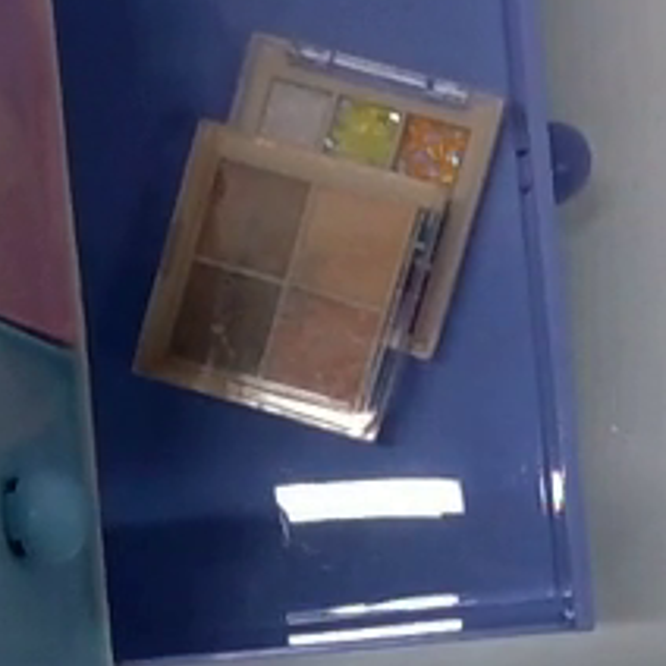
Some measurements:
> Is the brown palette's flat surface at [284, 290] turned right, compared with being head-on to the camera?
No
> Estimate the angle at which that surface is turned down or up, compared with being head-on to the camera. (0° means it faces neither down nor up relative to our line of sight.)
11 degrees up
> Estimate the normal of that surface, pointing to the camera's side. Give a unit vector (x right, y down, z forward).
[-0.11, -0.15, -0.98]
